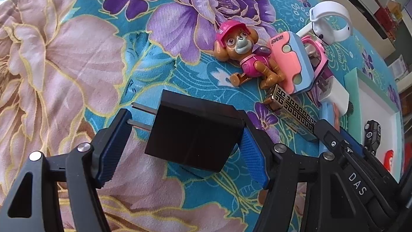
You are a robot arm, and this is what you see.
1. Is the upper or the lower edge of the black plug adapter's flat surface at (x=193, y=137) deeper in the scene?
Lower
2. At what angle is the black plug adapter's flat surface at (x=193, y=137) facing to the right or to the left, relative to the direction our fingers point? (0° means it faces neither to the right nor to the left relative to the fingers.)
Left by 4°
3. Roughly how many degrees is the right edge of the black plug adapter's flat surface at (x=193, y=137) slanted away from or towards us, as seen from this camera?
0°
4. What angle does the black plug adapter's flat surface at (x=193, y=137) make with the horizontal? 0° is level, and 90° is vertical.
38°
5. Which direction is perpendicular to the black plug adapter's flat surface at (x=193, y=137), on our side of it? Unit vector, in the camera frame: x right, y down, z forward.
x=0.07, y=0.39, z=-0.92
